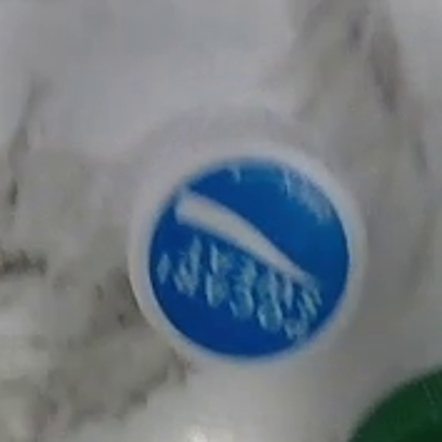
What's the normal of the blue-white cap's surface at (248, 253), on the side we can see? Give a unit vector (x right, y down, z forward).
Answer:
x=-0.01, y=0.26, z=-0.97
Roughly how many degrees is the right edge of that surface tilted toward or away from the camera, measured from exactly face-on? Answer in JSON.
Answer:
{"direction": "away", "degrees": 1}
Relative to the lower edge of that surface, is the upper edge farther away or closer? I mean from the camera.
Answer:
Closer
